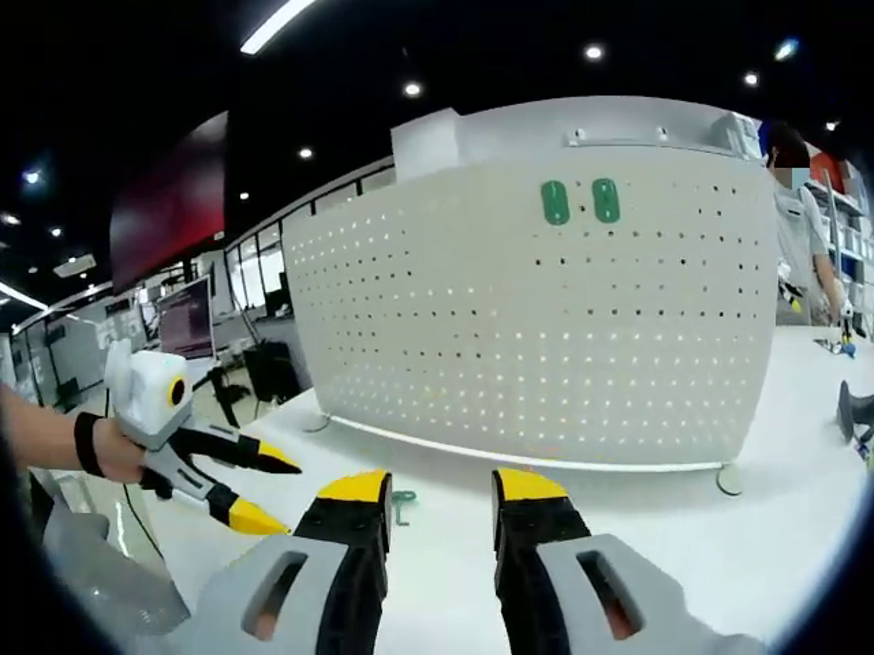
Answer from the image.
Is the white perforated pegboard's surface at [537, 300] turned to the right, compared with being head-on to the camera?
No.
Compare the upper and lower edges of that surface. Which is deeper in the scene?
Lower.
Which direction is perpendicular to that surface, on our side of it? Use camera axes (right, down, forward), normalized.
x=-0.47, y=0.27, z=-0.84
